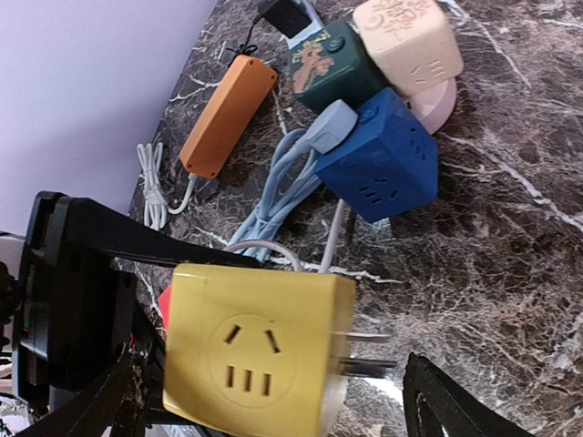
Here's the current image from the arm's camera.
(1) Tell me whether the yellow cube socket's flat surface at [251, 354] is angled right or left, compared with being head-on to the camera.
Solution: left
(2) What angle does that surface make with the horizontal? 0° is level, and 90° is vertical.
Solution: 21°
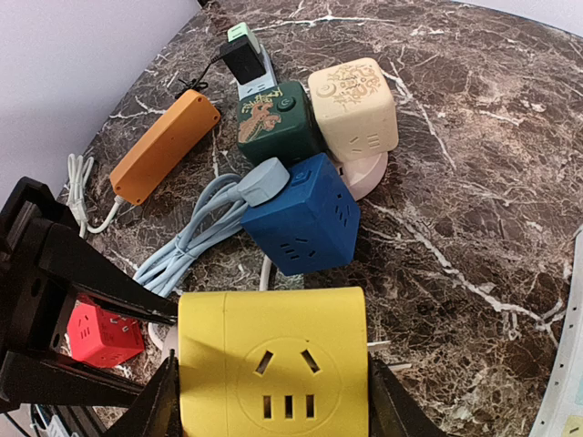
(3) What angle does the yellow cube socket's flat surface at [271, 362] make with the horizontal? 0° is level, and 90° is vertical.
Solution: 19°
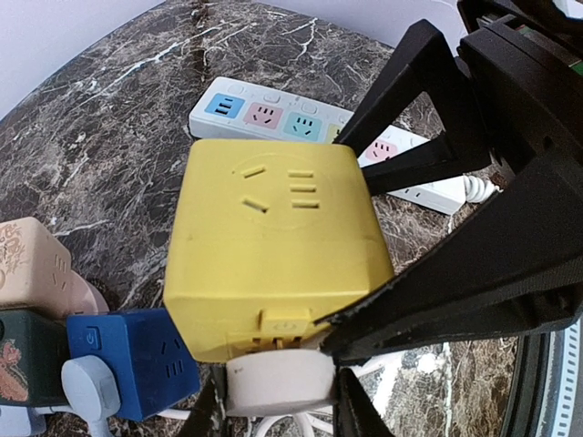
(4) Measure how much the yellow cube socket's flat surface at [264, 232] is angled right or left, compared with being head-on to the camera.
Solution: right by 5°
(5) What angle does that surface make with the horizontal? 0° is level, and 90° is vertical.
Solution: 10°
